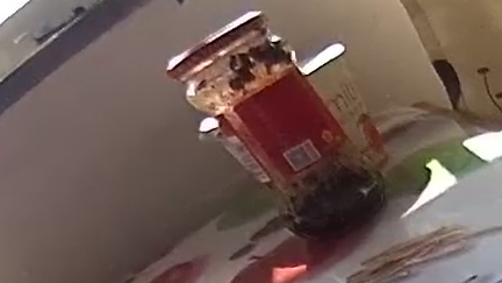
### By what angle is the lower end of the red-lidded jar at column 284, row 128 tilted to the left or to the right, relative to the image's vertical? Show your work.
Ends: lower column 357, row 224; upper column 206, row 36
Result: 39 deg right

